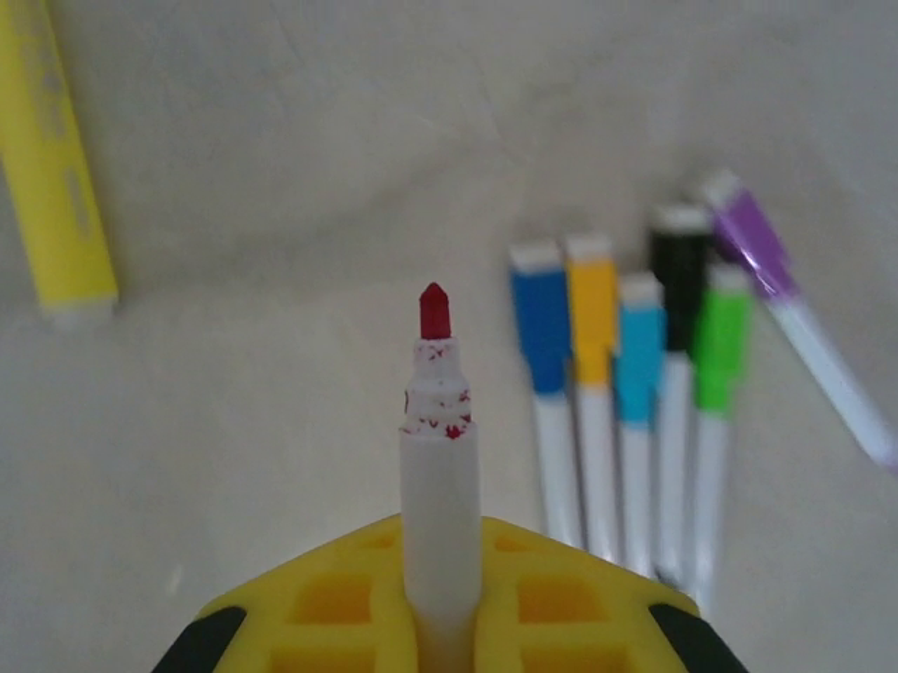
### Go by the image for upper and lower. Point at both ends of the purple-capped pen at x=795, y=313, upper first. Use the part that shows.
x=708, y=173 and x=895, y=473

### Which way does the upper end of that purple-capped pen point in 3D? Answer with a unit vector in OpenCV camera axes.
[-0.64, -0.69, -0.33]

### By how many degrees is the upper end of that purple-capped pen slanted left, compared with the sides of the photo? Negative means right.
32

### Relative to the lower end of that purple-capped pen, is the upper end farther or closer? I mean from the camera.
closer

